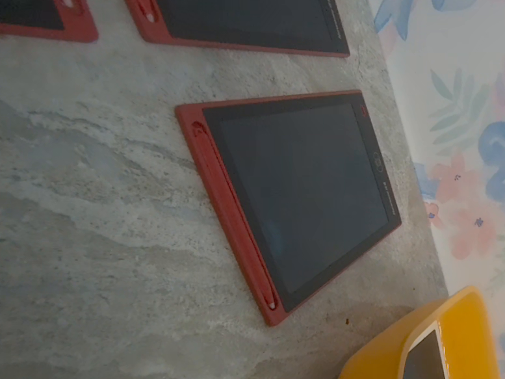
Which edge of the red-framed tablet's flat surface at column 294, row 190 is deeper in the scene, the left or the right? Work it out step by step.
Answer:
Normal (right, down, forward): (0.74, -0.19, -0.65)
Result: Right
